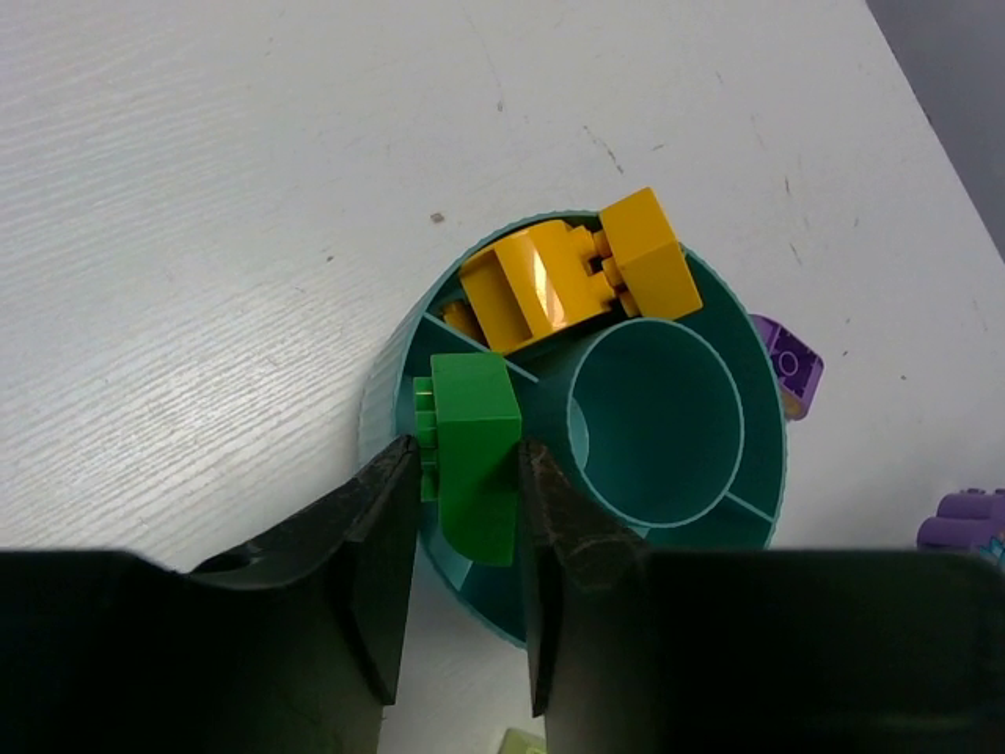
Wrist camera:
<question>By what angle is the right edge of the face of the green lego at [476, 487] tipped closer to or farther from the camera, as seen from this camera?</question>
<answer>farther by 2°</answer>
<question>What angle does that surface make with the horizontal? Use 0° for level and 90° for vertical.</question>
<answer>42°</answer>
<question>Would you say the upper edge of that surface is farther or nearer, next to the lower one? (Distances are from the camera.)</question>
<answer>nearer</answer>
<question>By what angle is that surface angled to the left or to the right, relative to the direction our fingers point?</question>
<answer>right by 3°</answer>
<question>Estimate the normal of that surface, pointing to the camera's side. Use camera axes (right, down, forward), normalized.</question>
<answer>x=0.06, y=0.48, z=-0.88</answer>
